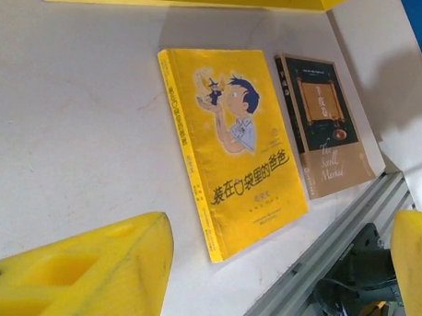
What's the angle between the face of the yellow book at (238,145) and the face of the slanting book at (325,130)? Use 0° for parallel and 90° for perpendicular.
1°
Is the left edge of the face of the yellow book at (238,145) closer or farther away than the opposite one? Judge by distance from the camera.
closer
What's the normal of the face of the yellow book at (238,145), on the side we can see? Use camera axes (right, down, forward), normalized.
x=0.59, y=-0.19, z=-0.78
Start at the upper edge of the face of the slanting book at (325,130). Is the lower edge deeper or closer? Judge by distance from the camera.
closer
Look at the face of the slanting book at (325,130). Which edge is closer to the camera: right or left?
the left edge
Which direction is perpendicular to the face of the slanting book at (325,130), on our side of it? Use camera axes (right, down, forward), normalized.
x=0.58, y=-0.21, z=-0.79
